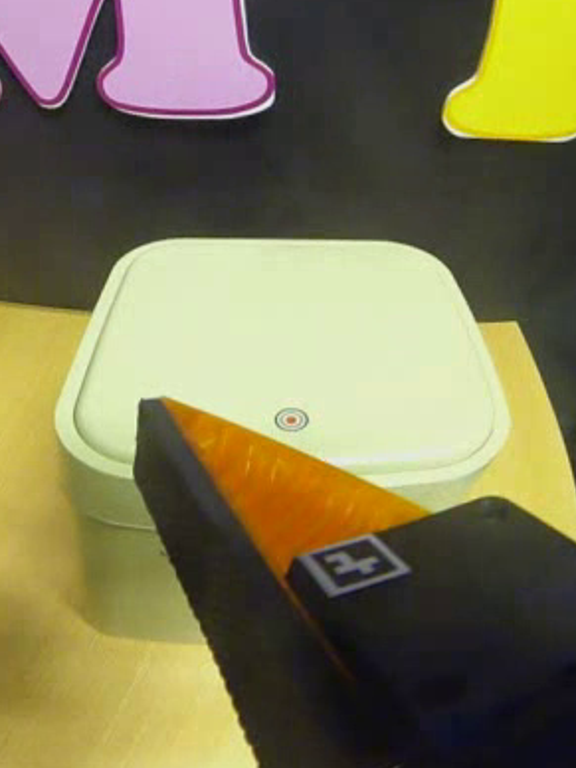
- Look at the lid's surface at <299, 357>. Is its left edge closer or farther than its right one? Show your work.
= Normal (right, down, forward): [0.11, -0.71, -0.70]
Result: Closer
